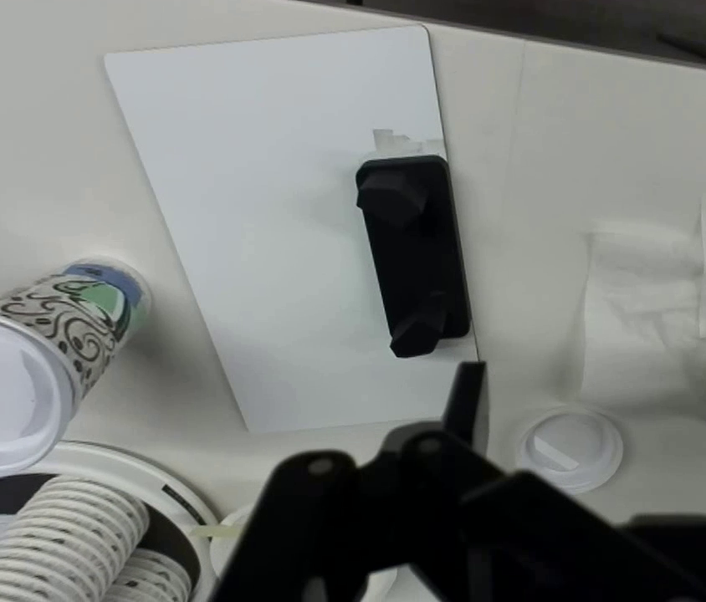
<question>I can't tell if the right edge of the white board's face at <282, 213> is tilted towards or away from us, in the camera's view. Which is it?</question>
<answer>Towards.</answer>
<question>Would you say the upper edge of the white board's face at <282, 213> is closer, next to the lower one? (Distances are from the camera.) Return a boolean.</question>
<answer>True</answer>
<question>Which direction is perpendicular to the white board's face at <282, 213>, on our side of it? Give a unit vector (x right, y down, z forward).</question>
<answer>(-0.23, 0.46, -0.86)</answer>
